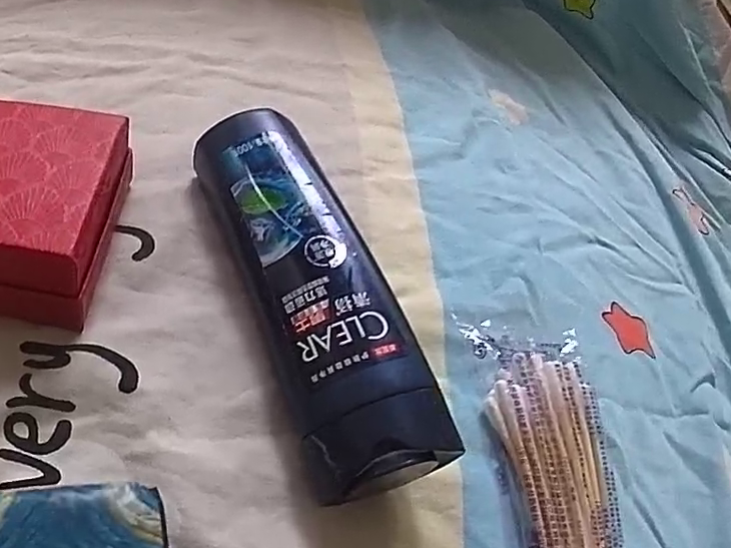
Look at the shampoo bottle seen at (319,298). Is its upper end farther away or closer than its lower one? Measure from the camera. Farther away.
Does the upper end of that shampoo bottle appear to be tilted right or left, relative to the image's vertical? Left.
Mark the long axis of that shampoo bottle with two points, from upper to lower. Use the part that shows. (225,118) and (393,488)
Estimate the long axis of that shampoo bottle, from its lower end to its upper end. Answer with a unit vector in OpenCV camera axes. x=-0.40, y=-0.78, z=0.48
